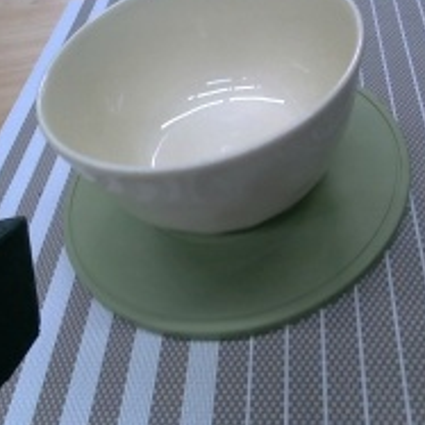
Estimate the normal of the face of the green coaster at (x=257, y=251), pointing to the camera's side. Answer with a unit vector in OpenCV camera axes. (-0.25, -0.59, -0.77)
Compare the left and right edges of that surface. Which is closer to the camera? The right edge
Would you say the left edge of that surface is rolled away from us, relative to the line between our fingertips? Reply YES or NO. YES
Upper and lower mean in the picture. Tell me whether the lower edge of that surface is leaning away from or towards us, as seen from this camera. Towards us
